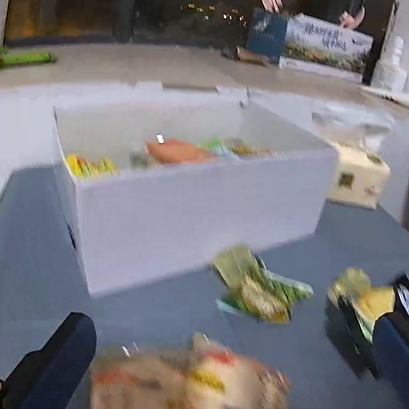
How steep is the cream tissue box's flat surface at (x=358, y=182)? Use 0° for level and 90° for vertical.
90 deg
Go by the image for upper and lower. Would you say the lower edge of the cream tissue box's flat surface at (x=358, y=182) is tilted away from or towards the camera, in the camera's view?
Away from the camera
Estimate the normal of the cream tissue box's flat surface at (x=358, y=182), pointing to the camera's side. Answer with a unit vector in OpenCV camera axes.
[-0.12, 0.51, -0.85]
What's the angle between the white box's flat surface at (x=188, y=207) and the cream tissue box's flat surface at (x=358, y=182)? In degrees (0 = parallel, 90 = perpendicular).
34 deg
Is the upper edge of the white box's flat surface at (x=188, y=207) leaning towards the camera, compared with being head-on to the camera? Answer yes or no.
Yes
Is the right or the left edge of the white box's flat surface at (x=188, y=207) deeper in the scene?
The right edge
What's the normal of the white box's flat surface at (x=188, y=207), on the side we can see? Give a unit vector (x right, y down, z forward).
[0.46, 0.53, -0.71]
